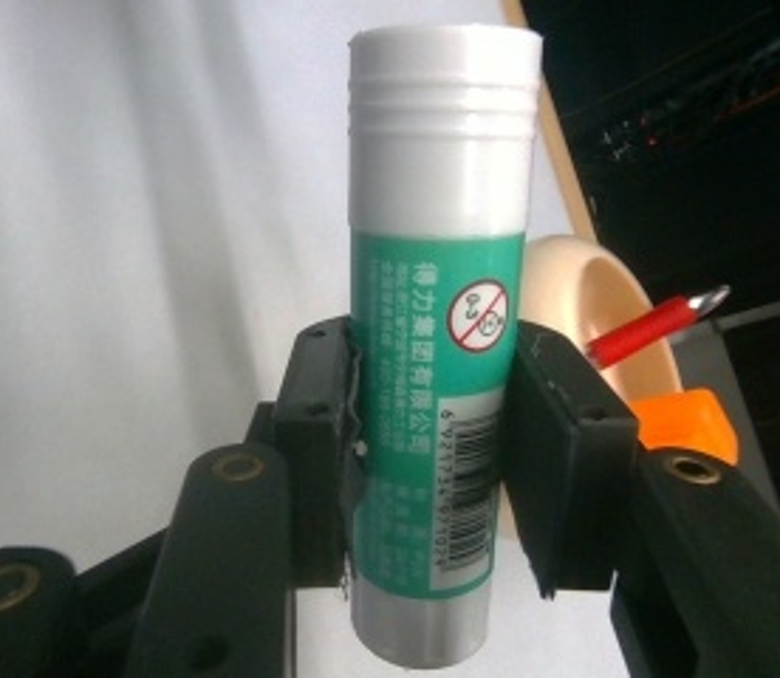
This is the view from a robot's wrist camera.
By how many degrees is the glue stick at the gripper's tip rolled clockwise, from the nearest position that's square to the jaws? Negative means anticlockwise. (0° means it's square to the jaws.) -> 1
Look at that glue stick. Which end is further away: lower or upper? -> Lower.
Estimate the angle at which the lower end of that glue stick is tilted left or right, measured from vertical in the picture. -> Left by 3°.
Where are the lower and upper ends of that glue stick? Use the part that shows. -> (416, 668) and (447, 26)
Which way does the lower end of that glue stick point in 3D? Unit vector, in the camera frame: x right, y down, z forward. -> [-0.03, 0.96, 0.27]
